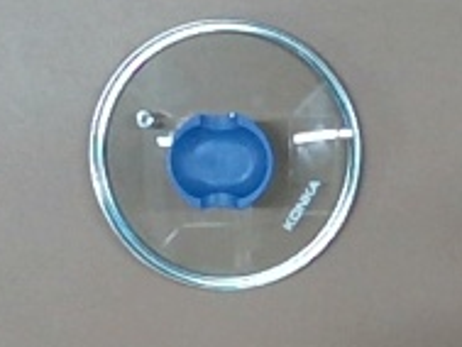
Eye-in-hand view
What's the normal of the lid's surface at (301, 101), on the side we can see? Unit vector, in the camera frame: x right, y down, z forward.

[-0.08, 0.07, -0.99]

